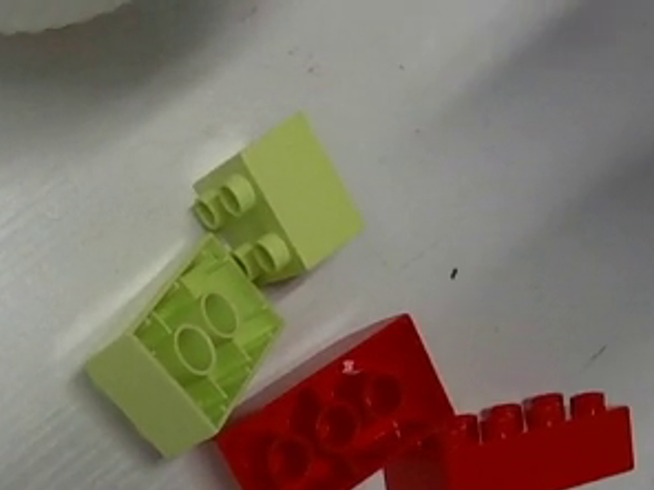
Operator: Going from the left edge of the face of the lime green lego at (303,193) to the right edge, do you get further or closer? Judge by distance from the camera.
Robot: further
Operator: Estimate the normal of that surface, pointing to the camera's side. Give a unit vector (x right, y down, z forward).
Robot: (0.49, -0.16, -0.86)
